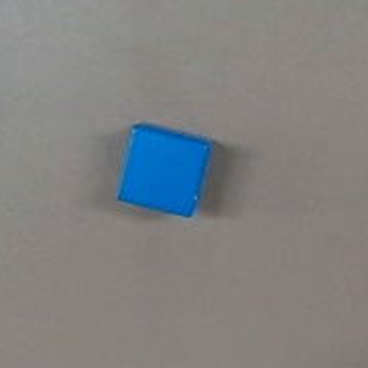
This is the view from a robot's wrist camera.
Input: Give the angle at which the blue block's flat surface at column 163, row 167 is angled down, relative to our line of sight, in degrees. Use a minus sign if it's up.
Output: 5
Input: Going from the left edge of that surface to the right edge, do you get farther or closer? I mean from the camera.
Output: Closer
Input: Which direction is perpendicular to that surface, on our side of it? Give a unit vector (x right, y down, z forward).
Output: [-0.11, 0.11, -0.99]
